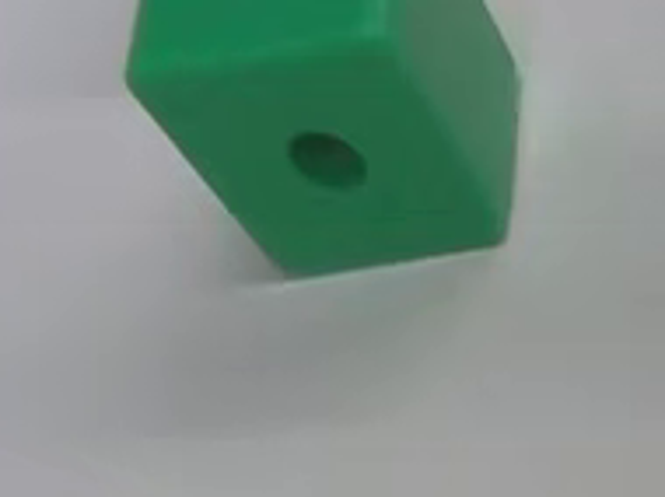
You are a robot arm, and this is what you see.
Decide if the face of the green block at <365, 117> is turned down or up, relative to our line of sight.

Down.

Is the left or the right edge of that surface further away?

The left edge.

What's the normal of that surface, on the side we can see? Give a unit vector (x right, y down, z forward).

x=-0.12, y=0.71, z=-0.69

